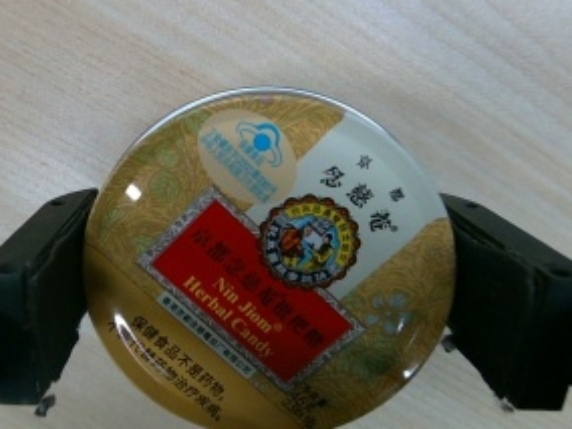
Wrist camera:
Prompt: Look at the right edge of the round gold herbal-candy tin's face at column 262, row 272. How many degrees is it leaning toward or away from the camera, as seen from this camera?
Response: 3 deg away from the camera

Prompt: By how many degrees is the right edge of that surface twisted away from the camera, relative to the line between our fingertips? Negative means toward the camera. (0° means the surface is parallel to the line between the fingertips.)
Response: -3

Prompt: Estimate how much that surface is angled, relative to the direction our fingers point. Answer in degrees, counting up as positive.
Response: 6

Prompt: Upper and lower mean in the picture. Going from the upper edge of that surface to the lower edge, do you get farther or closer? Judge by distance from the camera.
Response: farther

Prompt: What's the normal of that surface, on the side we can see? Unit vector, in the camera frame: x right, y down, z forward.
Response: [0.10, 0.27, -0.96]

